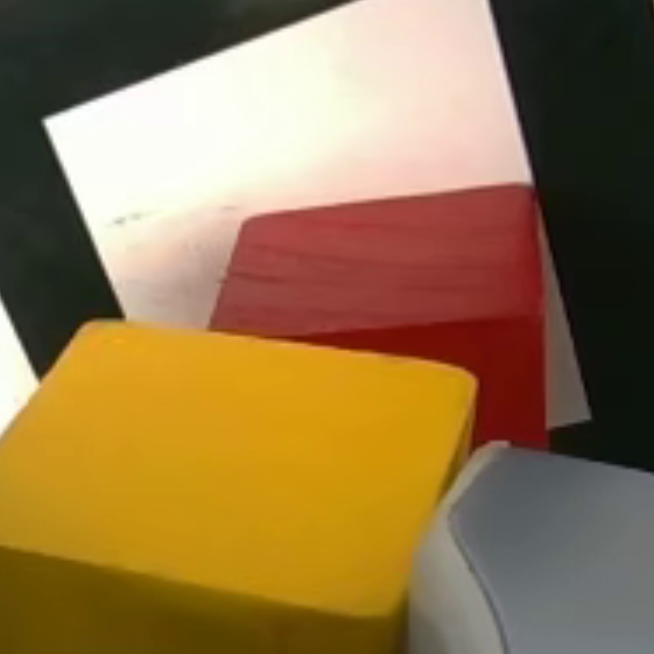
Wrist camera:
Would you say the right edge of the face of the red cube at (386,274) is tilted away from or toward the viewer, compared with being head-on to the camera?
Toward
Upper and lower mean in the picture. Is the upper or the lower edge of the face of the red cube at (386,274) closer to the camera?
Lower
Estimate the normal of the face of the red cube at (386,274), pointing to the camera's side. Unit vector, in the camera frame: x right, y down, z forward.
[-0.09, -0.89, -0.45]
